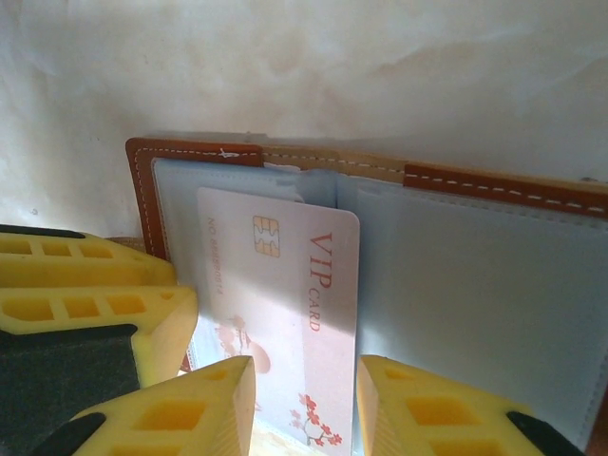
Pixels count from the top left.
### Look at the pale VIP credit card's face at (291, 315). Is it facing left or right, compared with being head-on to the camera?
left

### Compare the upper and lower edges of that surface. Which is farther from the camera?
the lower edge

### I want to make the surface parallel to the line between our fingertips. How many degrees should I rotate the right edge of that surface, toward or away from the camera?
turn it 33 deg away from the camera

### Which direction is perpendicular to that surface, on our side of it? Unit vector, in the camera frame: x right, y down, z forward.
x=-0.54, y=0.30, z=-0.79

